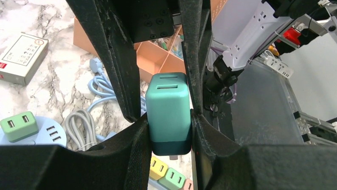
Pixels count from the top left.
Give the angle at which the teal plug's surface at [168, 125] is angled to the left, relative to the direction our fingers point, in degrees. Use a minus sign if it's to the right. 2
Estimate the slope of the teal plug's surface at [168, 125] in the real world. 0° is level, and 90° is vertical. 62°
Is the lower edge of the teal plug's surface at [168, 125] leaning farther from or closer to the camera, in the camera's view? farther
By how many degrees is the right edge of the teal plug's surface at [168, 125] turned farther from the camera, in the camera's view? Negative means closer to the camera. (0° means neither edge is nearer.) -5
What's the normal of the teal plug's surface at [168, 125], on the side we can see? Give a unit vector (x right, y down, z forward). [-0.08, 0.39, -0.92]
